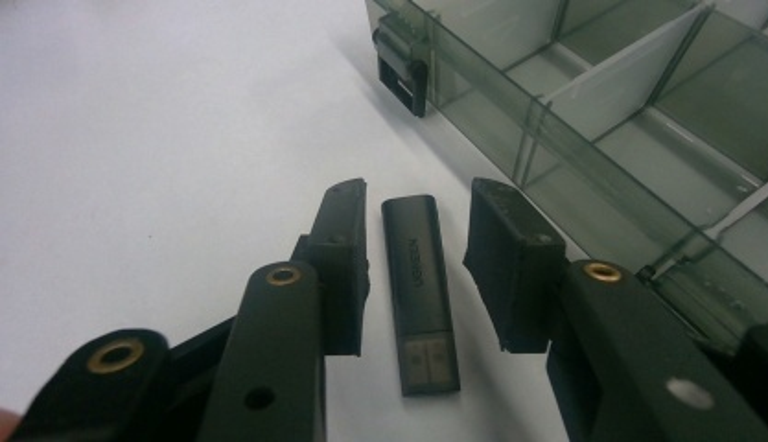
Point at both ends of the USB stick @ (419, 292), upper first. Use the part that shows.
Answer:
(405, 196) and (434, 395)
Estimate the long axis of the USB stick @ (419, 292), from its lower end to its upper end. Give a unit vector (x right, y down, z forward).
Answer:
x=-0.10, y=-0.88, z=0.47
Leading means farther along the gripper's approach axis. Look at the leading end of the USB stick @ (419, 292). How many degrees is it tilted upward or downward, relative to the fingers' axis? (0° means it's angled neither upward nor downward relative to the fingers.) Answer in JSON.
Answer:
{"direction": "up", "degrees": 44}
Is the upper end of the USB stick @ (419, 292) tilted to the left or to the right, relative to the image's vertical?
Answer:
left
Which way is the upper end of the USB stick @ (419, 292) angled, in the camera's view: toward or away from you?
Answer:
away
